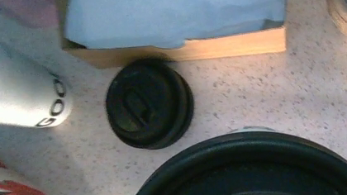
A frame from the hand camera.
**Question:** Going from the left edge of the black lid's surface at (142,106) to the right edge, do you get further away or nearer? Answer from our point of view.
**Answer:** nearer

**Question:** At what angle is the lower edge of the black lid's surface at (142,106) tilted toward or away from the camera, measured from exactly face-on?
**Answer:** toward by 8 deg

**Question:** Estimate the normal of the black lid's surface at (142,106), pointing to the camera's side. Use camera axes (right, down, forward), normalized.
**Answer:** x=-0.42, y=-0.15, z=-0.90

